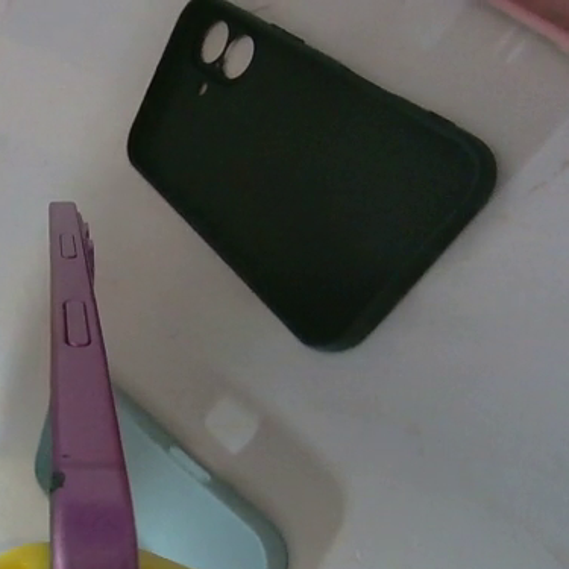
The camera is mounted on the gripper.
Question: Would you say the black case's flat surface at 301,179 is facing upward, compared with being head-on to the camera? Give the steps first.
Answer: Normal (right, down, forward): [-0.60, -0.15, -0.79]
Result: yes

